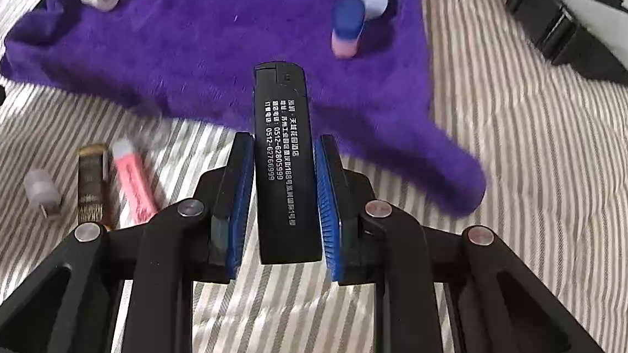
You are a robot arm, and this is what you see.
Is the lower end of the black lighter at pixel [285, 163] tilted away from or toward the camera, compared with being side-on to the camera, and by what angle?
toward by 16°

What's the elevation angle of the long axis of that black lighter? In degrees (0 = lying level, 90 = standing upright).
8°

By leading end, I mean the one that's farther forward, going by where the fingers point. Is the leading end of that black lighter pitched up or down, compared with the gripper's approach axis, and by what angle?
up by 43°

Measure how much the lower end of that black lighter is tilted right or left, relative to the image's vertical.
right by 3°

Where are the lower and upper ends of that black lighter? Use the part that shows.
[291, 264] and [279, 62]

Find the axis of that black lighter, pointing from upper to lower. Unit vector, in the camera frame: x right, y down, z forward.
x=0.09, y=0.97, z=-0.21

